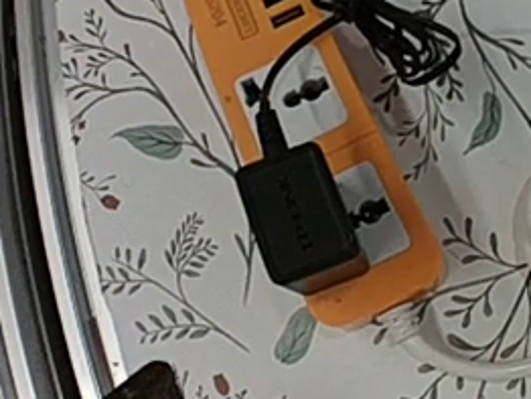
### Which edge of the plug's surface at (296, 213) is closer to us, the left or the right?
right

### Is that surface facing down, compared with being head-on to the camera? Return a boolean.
false

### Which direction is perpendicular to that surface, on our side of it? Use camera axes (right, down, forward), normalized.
(-0.24, -0.18, -0.95)

